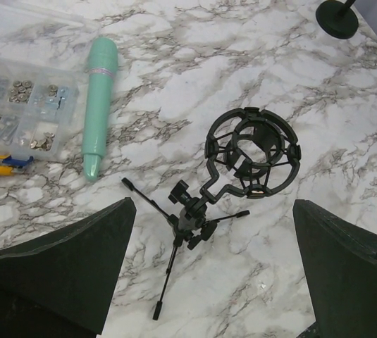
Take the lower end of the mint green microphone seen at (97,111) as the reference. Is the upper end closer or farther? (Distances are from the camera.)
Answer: Farther
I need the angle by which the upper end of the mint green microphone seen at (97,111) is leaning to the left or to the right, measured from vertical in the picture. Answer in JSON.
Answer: {"direction": "right", "degrees": 7}
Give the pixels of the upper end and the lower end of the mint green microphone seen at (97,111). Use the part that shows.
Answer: (106,38) and (90,180)
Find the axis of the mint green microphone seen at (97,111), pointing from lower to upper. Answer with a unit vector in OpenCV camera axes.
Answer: x=0.01, y=-0.96, z=0.28
